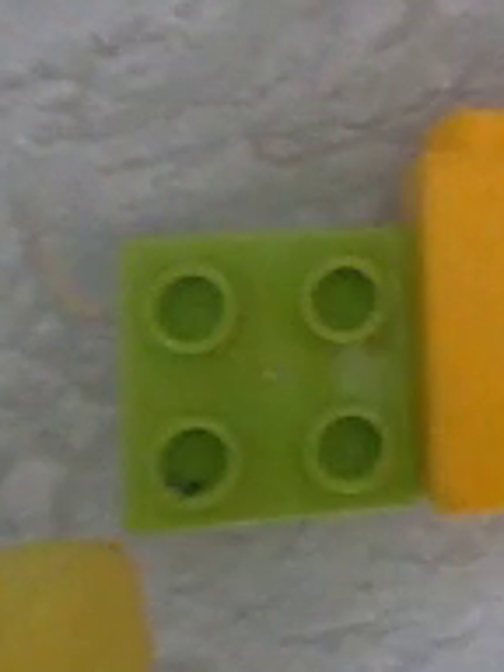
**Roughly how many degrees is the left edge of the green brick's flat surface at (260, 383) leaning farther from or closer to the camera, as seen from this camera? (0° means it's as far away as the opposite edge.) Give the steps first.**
Normal (right, down, forward): x=-0.02, y=0.02, z=-1.00
Result: 1° farther

